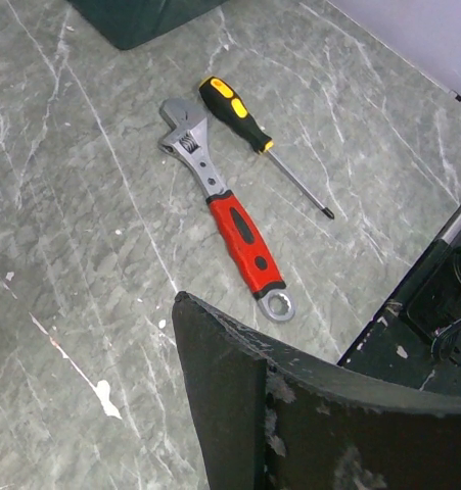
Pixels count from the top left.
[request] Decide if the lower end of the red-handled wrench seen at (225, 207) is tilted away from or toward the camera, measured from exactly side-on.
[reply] Toward the camera
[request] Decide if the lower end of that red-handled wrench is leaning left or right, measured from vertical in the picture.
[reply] Right
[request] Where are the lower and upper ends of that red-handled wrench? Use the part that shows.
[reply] (285, 321) and (167, 99)
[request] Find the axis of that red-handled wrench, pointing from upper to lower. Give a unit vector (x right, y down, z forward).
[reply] x=0.43, y=0.88, z=-0.19
